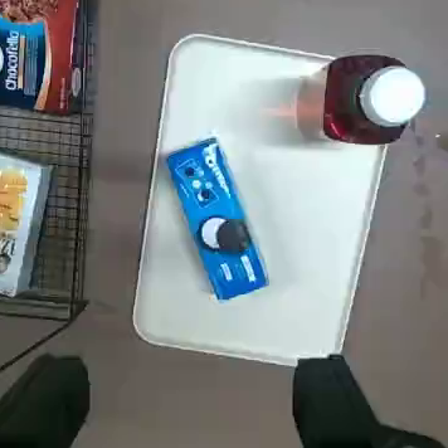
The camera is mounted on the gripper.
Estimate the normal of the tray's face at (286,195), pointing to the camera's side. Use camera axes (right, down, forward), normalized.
x=-0.01, y=0.21, z=-0.98
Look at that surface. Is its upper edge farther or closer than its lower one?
closer
